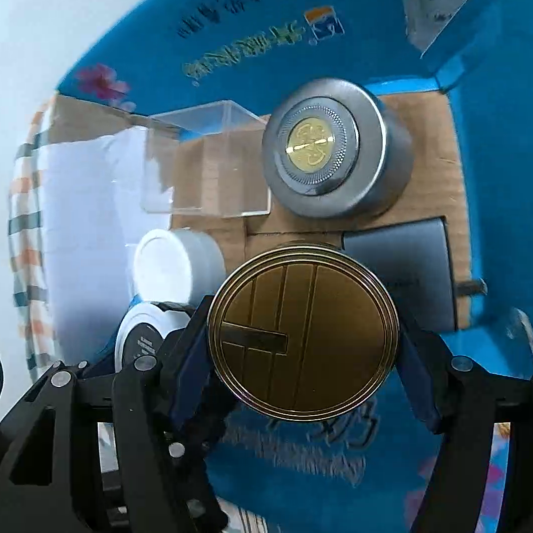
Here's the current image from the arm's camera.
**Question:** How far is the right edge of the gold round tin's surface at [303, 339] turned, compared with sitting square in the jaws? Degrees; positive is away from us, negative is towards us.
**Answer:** -4

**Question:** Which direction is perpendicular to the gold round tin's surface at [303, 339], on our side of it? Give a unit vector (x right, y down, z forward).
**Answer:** (-0.19, -0.04, -0.98)

